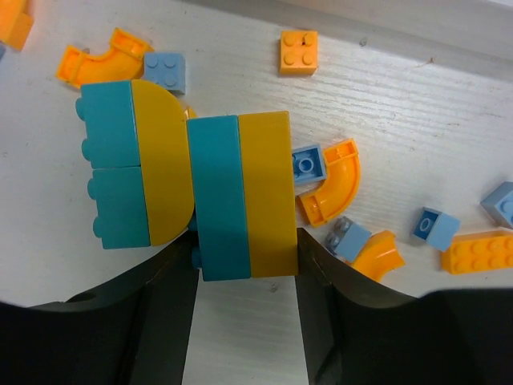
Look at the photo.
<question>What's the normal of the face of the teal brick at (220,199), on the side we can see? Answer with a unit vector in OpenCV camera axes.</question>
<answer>x=-0.01, y=0.12, z=-0.99</answer>
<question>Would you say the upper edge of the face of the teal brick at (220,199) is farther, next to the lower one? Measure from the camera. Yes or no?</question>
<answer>No.</answer>
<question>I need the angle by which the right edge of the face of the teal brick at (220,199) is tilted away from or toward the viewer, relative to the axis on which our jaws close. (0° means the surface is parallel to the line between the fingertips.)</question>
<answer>0 degrees.</answer>
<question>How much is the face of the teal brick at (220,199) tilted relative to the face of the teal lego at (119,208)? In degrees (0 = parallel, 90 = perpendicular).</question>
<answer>1 degree.</answer>
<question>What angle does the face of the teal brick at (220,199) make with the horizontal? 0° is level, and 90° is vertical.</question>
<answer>0 degrees.</answer>
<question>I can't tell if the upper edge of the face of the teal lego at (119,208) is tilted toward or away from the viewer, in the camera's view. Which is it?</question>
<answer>Toward.</answer>
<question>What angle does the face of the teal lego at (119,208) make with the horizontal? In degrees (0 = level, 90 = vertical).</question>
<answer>1 degree.</answer>
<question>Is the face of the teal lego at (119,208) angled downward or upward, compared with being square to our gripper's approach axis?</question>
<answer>Up.</answer>
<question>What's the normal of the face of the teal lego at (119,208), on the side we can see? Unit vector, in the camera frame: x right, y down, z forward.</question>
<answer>x=-0.03, y=0.13, z=-0.99</answer>
